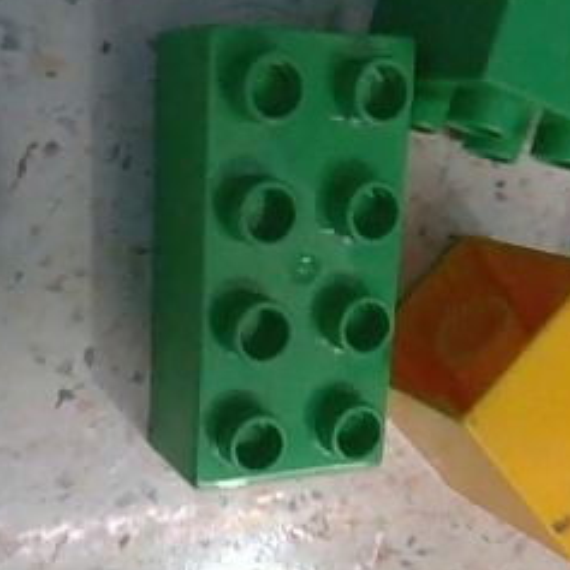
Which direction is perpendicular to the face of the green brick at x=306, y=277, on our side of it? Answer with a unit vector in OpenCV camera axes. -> x=0.40, y=0.18, z=-0.90
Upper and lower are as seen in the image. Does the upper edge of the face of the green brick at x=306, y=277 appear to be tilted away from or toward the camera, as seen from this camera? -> Toward
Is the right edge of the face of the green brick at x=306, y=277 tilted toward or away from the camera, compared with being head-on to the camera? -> Away
